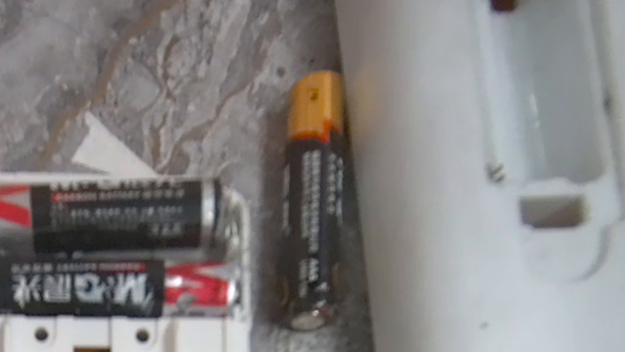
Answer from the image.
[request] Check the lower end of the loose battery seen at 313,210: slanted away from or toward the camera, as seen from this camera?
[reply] Toward
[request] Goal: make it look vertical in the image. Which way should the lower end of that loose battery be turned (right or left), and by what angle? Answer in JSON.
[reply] {"turn": "right", "degrees": 4}
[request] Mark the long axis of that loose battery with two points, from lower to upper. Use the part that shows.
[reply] 304,331 and 322,70
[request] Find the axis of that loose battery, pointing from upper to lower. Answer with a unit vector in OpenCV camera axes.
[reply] [0.01, 0.83, -0.56]
